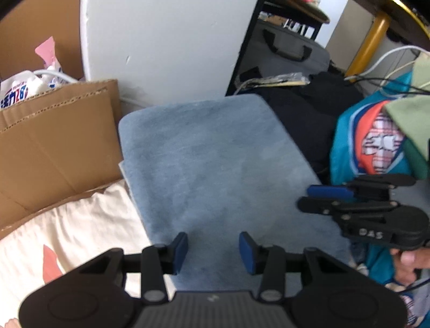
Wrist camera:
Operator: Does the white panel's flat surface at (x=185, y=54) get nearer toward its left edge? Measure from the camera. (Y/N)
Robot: Y
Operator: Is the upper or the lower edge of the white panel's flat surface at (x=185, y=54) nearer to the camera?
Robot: Upper.
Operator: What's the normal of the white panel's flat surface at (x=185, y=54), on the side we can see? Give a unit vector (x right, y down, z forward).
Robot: (0.54, 0.69, -0.48)
